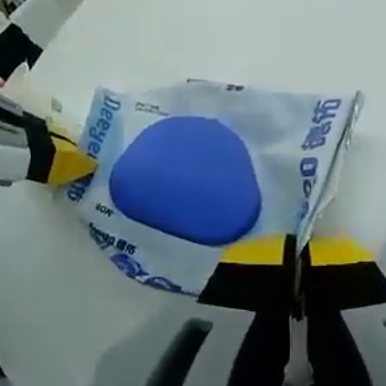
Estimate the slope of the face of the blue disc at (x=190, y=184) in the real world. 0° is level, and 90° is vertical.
3 degrees.
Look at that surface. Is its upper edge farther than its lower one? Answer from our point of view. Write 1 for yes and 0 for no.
1
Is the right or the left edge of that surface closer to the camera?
The right edge.
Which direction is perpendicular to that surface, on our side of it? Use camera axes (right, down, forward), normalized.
[-0.53, -0.25, -0.81]
